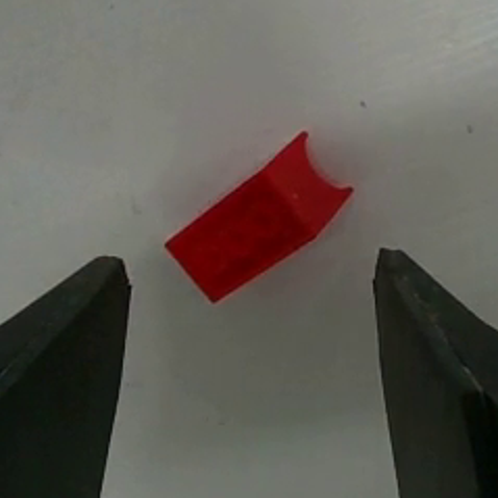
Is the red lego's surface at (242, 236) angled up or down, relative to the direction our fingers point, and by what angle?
34 degrees up.

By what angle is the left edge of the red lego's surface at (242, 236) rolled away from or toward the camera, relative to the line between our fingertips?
17 degrees away.

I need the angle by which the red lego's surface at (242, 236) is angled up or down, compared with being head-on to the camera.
21 degrees down.

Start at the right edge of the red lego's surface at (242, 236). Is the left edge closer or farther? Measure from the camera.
Farther.

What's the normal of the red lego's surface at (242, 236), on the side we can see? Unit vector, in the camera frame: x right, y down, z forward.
[-0.33, 0.35, -0.88]

